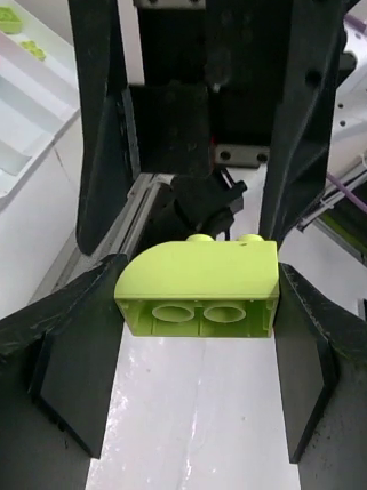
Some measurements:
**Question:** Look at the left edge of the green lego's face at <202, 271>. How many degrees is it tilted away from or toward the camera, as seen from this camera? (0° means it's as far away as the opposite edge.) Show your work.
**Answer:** Normal (right, down, forward): [-0.10, -0.48, -0.87]
Result: 4 degrees away

